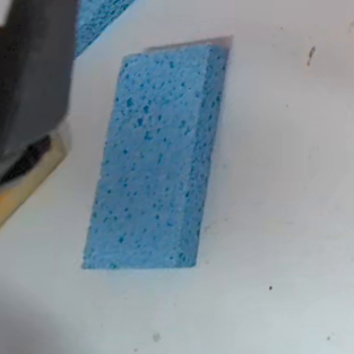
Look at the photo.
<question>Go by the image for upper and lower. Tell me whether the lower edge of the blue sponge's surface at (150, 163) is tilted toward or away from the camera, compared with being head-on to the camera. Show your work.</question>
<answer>Normal (right, down, forward): x=-0.75, y=-0.14, z=-0.64
Result: toward</answer>
